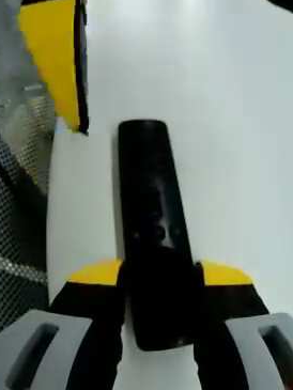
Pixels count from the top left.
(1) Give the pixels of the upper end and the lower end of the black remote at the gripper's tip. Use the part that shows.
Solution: (143, 119) and (168, 349)
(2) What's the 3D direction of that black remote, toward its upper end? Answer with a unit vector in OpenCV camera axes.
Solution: [-0.08, -0.88, 0.47]
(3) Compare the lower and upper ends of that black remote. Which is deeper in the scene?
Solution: Upper
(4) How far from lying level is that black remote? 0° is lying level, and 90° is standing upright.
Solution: 6°
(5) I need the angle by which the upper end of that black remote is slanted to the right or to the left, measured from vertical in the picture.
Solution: Left by 6°
